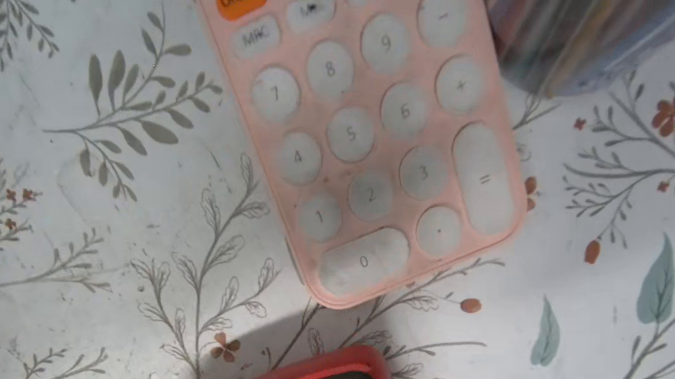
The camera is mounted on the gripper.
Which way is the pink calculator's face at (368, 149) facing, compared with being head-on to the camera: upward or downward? Up
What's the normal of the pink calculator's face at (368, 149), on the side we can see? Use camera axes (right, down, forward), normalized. [-0.03, -0.16, -0.99]
